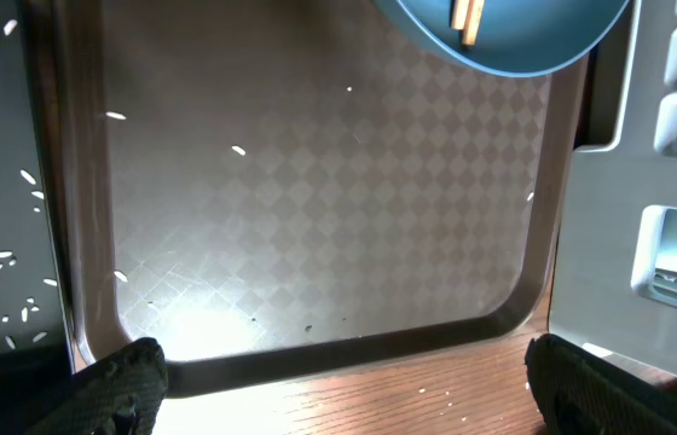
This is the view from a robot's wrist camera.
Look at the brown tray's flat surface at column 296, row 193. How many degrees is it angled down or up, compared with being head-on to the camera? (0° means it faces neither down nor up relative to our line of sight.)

9° down

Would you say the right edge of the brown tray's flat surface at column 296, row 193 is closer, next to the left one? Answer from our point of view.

no

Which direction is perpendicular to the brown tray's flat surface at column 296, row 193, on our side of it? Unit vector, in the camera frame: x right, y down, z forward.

x=0.40, y=0.21, z=-0.90

